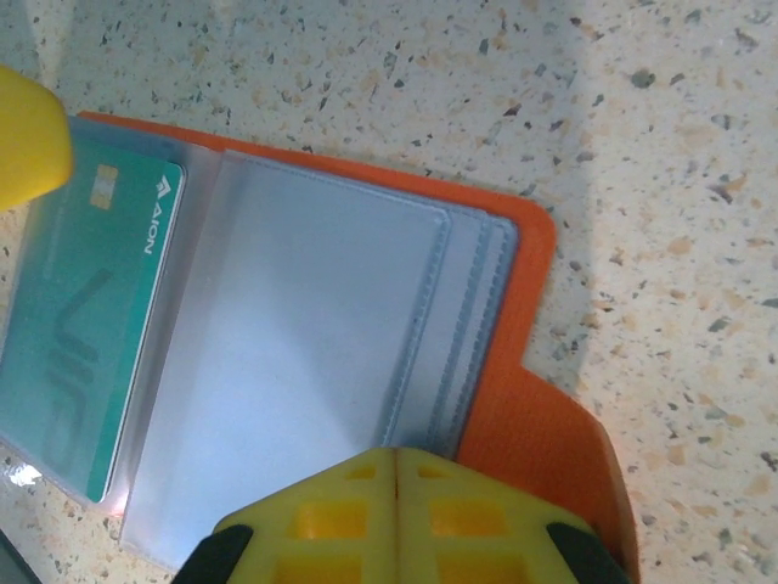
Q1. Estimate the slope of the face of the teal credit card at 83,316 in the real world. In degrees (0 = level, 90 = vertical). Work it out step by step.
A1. Normal (right, down, forward): x=-0.42, y=-0.04, z=-0.90
Up: x=-0.40, y=-0.06, z=-0.91
Result: 2 degrees

